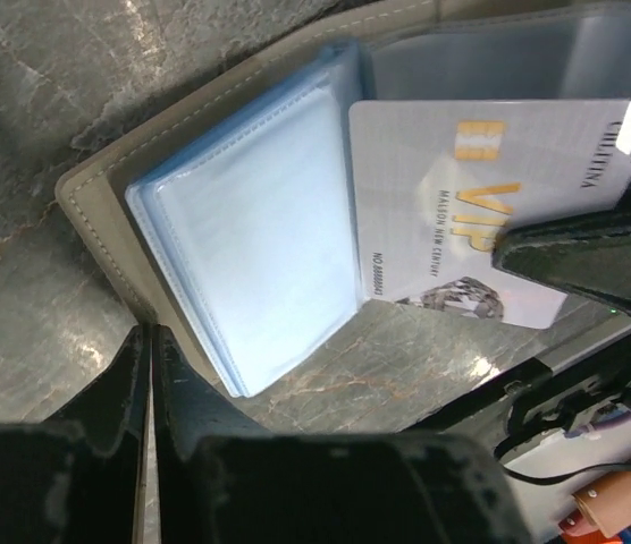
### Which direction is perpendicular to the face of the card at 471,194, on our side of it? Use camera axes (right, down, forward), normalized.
x=-0.28, y=0.74, z=-0.61

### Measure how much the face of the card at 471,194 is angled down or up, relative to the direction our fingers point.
down by 6 deg

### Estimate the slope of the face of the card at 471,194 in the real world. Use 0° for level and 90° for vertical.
49 deg

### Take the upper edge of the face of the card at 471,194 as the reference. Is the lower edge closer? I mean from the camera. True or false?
false

